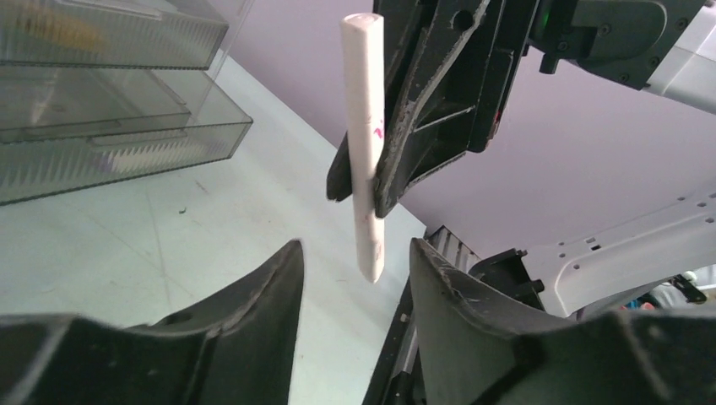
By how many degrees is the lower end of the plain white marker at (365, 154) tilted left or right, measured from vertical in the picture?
0°
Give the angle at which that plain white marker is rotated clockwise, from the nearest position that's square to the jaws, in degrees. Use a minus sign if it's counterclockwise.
-1
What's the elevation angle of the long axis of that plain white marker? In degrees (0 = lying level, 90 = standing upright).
53°
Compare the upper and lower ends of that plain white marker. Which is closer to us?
upper
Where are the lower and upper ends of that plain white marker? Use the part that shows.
(366, 282) and (364, 13)
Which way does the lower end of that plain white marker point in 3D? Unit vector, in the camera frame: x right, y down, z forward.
(0.02, 0.79, 0.62)
